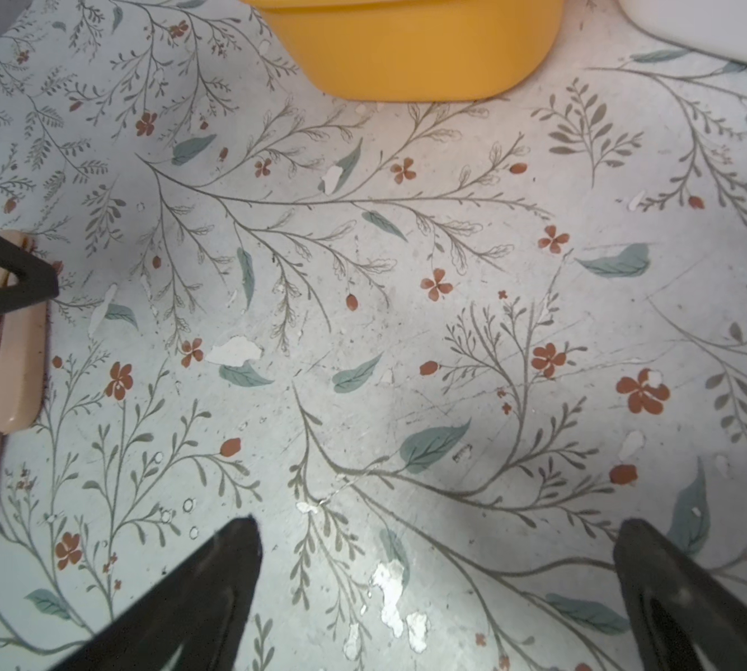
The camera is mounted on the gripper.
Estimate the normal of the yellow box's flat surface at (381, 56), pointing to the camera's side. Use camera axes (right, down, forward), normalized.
(-0.19, 0.98, -0.05)
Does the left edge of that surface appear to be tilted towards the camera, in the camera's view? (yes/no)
no
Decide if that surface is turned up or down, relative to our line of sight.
down
